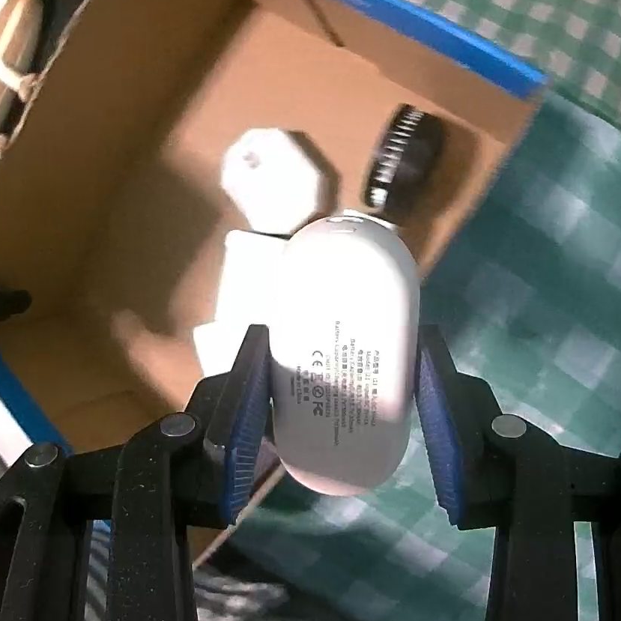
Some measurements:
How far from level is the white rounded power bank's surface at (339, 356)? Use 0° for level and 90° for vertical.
12°
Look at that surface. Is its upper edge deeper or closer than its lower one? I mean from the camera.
Closer
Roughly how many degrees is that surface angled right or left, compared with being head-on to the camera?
Left by 6°
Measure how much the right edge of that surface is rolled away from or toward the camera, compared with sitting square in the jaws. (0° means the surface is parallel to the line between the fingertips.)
Toward by 5°
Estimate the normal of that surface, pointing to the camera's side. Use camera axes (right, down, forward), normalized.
[-0.15, 0.28, -0.95]
